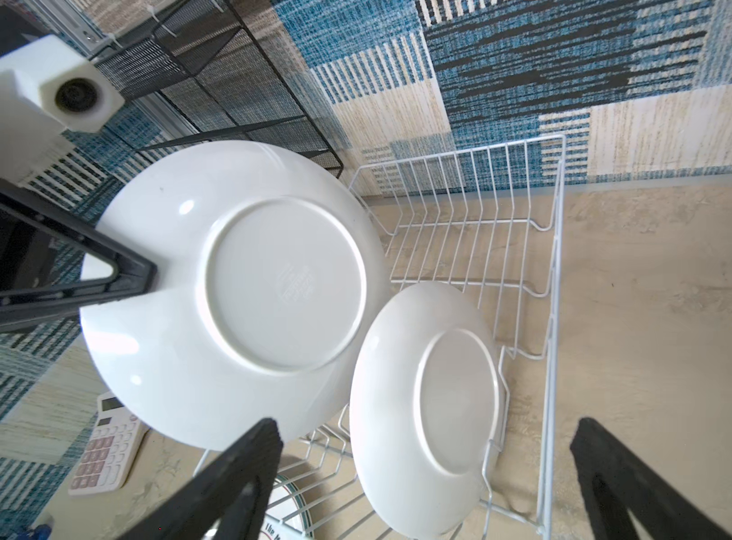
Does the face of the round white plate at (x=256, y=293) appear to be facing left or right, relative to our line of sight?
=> right
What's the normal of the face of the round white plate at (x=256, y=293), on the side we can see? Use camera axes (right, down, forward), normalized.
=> [0.45, -0.03, -0.89]
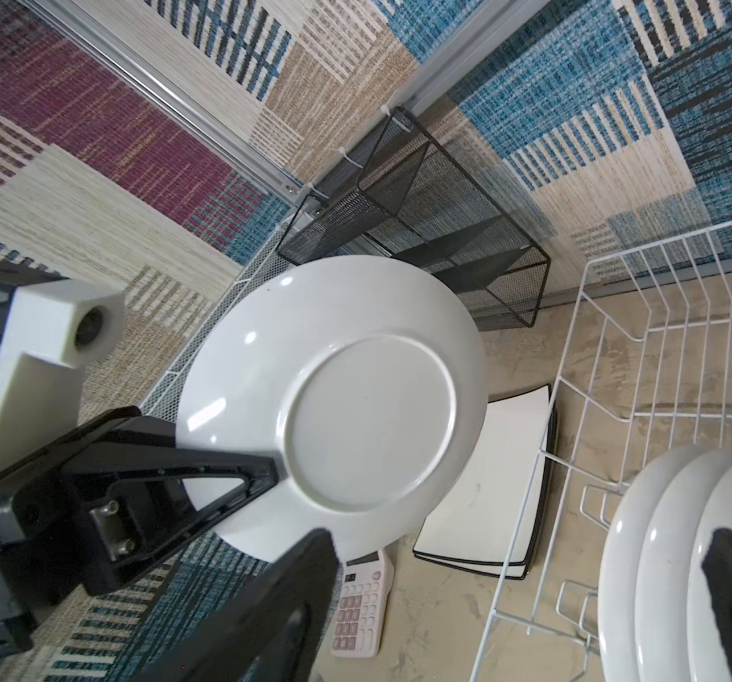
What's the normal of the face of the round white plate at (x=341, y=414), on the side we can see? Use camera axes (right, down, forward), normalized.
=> [0.05, 0.14, -0.99]
